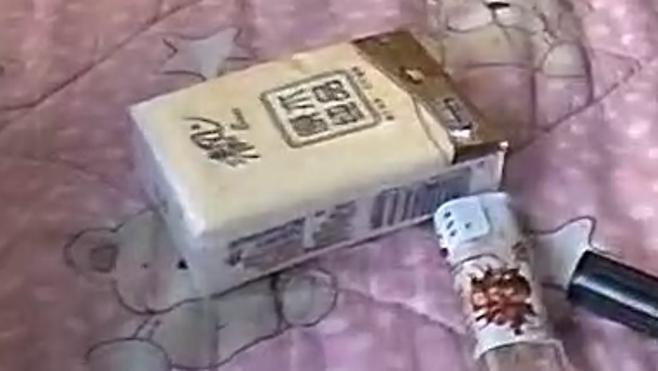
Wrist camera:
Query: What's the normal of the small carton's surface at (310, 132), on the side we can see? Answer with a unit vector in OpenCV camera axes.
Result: [0.01, -0.70, -0.71]
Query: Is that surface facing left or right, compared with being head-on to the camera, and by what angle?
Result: 0°
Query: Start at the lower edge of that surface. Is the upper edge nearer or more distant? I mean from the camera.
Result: More distant
